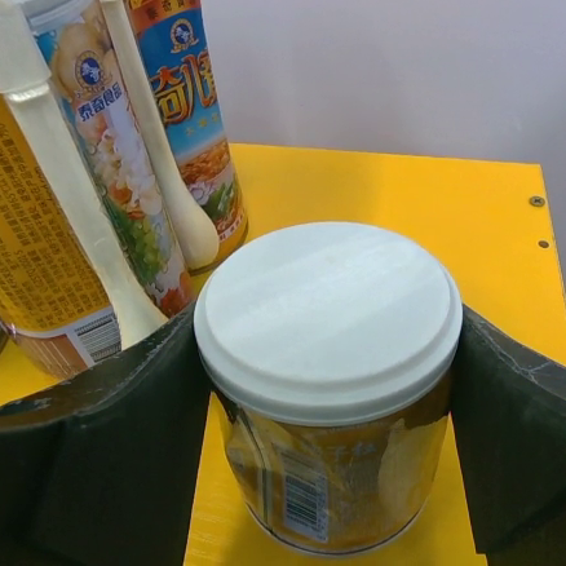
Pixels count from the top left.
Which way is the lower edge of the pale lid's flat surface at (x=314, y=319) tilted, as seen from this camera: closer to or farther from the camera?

closer

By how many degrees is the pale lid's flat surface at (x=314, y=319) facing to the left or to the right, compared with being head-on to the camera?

3° left

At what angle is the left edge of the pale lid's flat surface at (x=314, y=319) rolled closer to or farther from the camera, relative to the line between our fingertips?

0°

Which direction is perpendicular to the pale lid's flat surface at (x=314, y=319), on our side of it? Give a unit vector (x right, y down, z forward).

[-0.07, -0.75, -0.66]

